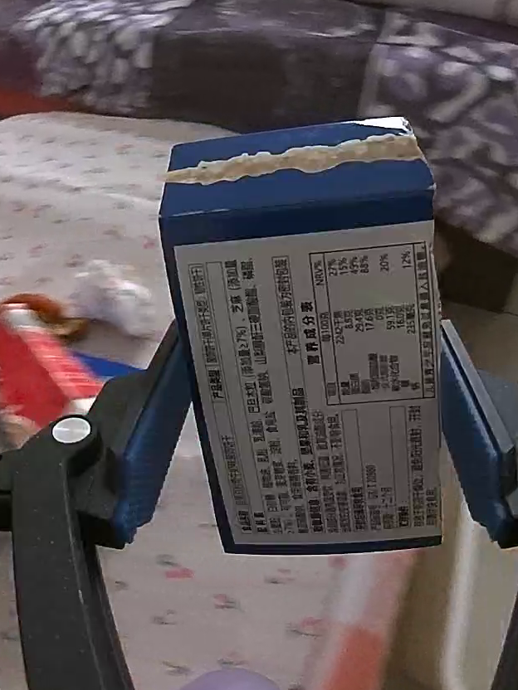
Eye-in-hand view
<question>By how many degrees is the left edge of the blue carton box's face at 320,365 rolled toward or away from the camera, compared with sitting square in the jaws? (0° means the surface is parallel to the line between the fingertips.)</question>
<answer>3° away.</answer>
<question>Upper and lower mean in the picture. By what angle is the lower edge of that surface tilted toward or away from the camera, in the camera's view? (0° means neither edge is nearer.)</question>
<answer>23° away.</answer>
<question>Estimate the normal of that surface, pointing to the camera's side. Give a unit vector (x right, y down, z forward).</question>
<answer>x=-0.14, y=0.35, z=-0.93</answer>
